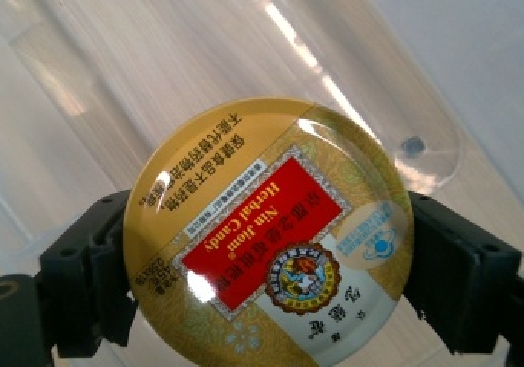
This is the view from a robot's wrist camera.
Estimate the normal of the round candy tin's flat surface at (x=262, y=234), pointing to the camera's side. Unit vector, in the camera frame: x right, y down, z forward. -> (0.08, 0.03, -1.00)
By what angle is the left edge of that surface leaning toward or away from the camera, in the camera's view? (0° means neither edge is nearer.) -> Toward the camera by 5°
